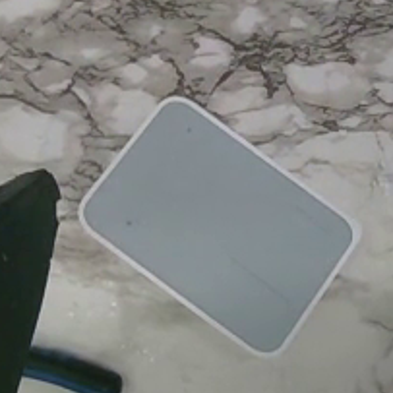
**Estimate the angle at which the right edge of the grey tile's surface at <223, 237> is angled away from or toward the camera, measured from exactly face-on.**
0 degrees.

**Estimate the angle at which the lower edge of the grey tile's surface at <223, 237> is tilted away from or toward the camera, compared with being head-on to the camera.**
3 degrees toward the camera.

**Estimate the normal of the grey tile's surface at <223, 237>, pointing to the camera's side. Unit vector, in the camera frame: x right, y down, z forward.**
x=-0.03, y=-0.10, z=-0.99

